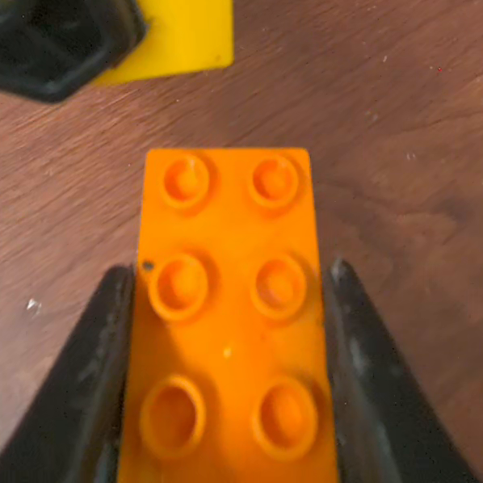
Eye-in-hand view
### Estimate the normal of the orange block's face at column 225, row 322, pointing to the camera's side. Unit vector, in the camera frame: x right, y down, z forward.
[0.03, -0.24, -0.97]

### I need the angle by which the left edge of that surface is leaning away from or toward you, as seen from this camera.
0°

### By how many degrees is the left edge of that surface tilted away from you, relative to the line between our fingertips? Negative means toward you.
-1

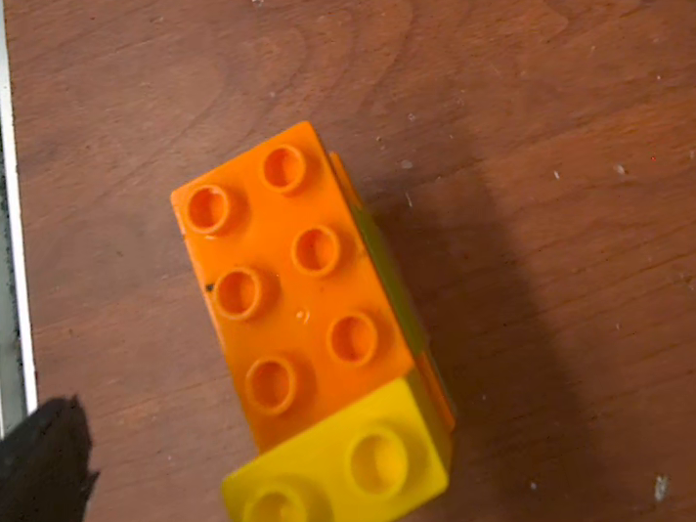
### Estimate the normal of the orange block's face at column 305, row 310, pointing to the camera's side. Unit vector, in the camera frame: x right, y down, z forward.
[-0.20, -0.08, -0.98]

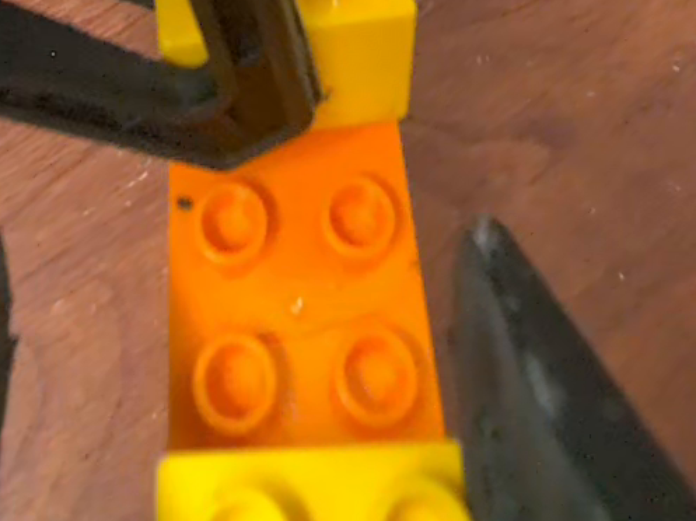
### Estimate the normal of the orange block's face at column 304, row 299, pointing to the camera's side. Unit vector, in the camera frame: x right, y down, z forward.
[0.11, -0.31, -0.94]

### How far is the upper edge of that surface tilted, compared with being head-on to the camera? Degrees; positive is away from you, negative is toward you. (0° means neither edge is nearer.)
16

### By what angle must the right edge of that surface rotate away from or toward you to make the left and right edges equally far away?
Turn it toward me by 4°

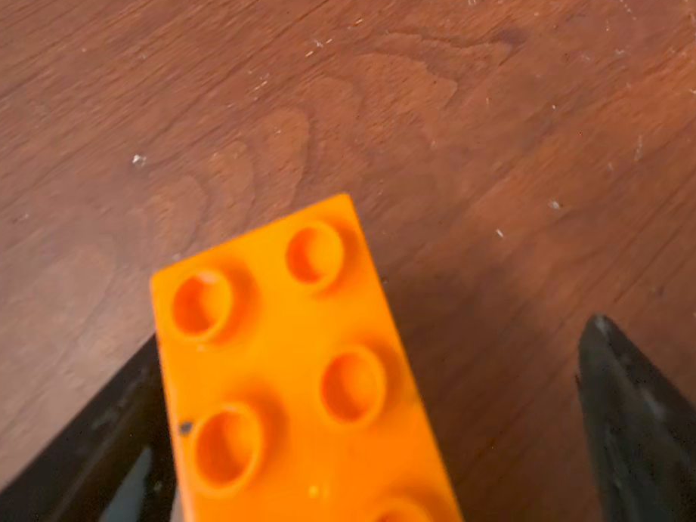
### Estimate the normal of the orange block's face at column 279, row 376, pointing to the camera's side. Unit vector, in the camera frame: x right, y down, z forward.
[-0.07, -0.16, -0.98]

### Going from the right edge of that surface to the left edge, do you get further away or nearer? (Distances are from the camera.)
Further away

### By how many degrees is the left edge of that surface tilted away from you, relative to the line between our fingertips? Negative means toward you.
0

